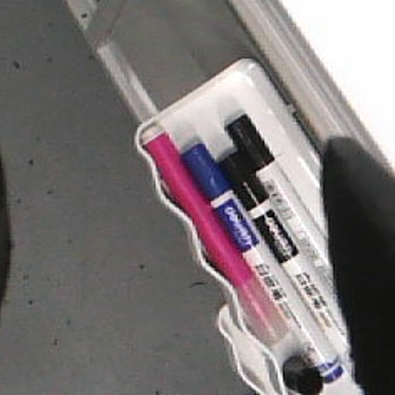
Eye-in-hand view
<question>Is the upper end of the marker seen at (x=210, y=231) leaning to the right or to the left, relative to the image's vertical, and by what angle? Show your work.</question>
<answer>Ends: upper (x=146, y=131); lower (x=279, y=340)
Result: Left by 33 degrees</answer>
